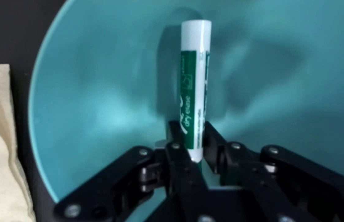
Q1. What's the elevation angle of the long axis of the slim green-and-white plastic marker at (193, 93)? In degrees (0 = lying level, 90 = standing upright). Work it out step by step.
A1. Ends: lower (190, 162); upper (197, 19)
Axis, upper to lower (right, down, forward): (-0.02, 0.98, 0.21)
Up: (0.04, 0.25, -0.97)
Result: 2 degrees

